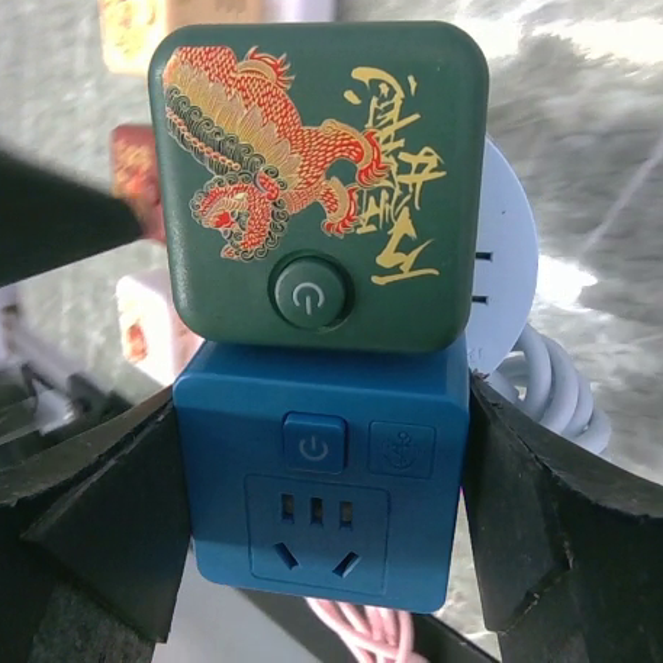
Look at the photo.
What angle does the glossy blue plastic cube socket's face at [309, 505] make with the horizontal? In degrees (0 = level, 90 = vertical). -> 31°.
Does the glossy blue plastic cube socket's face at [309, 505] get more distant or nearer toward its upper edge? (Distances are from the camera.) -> Nearer.
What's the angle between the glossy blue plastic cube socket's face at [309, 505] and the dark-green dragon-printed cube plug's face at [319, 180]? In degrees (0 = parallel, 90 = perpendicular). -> 2°.
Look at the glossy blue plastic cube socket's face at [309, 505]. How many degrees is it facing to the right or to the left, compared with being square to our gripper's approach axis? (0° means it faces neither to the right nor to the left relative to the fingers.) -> 10° left.
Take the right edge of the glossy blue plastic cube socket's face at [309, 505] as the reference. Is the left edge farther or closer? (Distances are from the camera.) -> Farther.
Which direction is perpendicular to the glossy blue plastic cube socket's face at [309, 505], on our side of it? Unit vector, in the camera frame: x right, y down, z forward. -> [-0.19, 0.40, -0.89]
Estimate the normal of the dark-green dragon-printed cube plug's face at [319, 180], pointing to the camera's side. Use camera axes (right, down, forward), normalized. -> [-0.16, 0.40, -0.90]
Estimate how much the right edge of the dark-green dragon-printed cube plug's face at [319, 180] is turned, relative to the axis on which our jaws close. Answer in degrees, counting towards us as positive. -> 6
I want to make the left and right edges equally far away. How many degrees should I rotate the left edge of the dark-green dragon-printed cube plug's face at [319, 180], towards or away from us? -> Turn it 10° towards us.
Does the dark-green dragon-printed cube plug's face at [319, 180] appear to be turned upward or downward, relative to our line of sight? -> Down.
